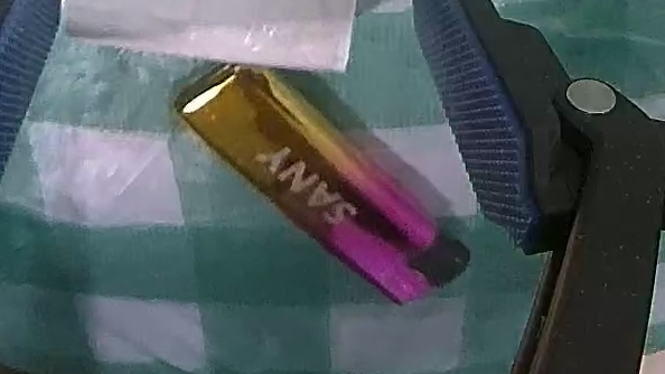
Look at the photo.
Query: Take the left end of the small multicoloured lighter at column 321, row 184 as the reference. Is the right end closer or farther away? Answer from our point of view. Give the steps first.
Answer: Ends: right column 445, row 288; left column 202, row 71
Axis, left to right (right, down, forward): x=0.64, y=0.62, z=0.46
Result: farther away
